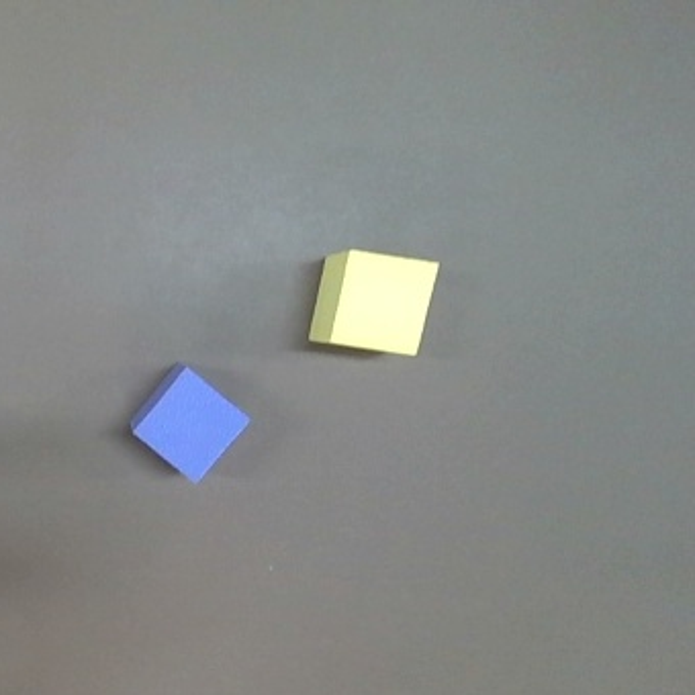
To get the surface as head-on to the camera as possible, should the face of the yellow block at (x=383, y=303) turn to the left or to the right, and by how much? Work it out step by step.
Normal (right, down, forward): (0.24, 0.06, -0.97)
Result: Turn it 16 deg left.

